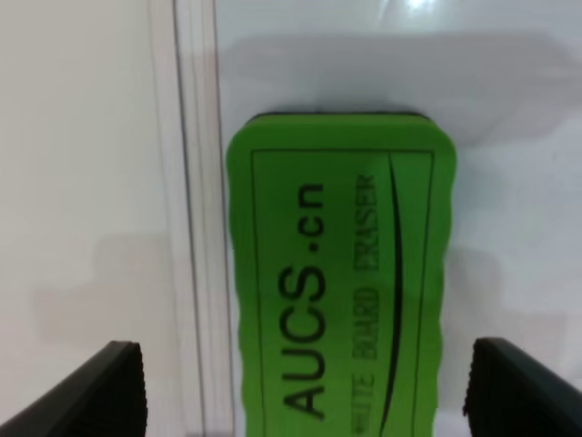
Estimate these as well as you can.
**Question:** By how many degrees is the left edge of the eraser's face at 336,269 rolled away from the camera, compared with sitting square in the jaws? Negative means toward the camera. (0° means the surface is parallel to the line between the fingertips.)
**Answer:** 6

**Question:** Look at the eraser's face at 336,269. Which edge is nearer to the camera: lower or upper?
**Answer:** upper

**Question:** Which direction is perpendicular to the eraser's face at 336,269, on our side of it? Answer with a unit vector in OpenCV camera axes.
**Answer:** (-0.10, 0.33, -0.94)

